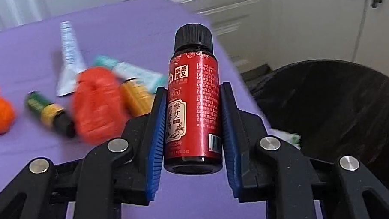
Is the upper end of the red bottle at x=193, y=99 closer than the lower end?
no

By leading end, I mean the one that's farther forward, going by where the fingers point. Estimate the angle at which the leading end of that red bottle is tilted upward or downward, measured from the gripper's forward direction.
up by 30°

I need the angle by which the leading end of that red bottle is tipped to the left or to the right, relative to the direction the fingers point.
0°

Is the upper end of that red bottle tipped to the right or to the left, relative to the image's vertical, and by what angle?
0°

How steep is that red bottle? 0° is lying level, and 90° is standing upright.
13°

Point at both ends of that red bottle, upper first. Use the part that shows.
x=193, y=24 and x=193, y=174

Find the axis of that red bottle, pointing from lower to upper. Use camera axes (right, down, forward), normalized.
[0.00, -0.89, 0.46]

